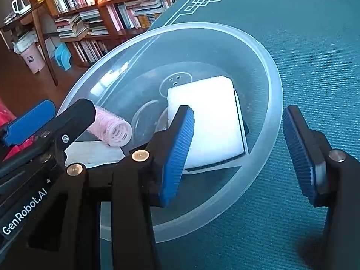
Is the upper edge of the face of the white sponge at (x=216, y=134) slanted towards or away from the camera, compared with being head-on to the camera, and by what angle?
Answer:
11° away from the camera.
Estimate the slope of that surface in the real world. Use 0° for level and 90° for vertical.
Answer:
25°.
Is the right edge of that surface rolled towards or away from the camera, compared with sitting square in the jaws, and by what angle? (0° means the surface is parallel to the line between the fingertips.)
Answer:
0°.
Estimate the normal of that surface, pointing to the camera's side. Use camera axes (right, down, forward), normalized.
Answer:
(-0.22, -0.19, -0.96)
